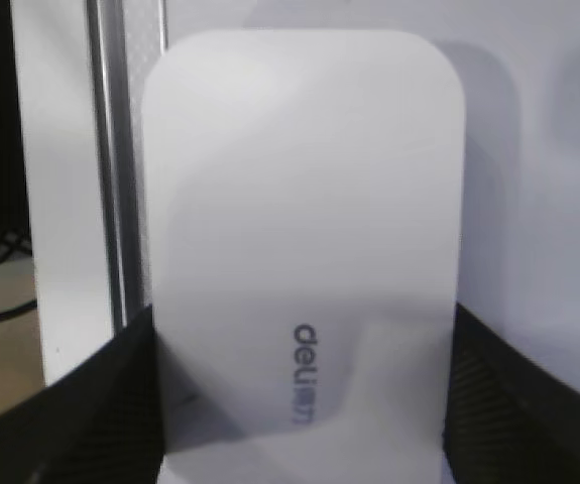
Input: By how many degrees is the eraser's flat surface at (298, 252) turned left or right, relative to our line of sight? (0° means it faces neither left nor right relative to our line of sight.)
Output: Left by 1°
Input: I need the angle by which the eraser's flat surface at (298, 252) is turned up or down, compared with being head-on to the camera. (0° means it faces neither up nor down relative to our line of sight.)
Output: Down by 16°
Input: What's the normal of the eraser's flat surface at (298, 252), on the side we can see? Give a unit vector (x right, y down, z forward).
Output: (-0.03, 0.26, -0.96)
